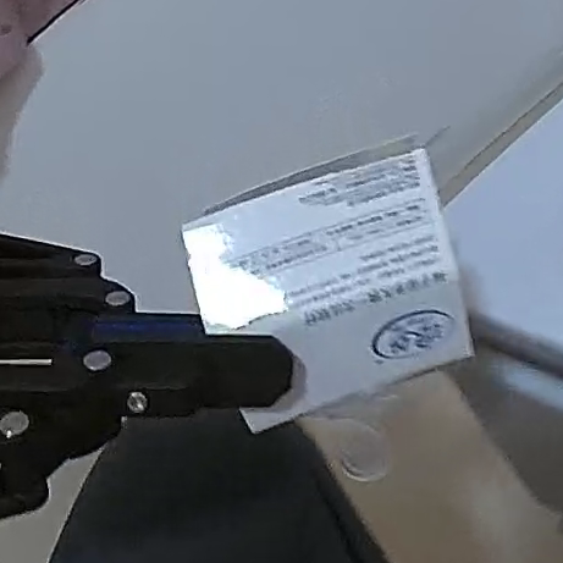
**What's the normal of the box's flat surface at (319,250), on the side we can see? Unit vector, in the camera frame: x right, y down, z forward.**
(-0.16, -0.16, -0.97)

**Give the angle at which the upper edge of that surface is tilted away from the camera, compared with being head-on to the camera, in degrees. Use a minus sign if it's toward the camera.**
11

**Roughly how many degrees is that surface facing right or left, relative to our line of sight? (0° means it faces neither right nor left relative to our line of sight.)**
left by 6 degrees

